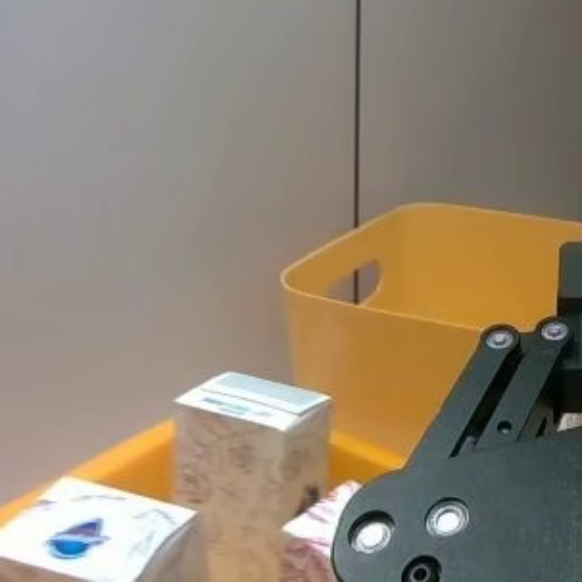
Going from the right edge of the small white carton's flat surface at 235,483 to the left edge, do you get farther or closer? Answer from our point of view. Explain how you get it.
Normal (right, down, forward): (-0.60, 0.31, -0.74)
Result: Farther.
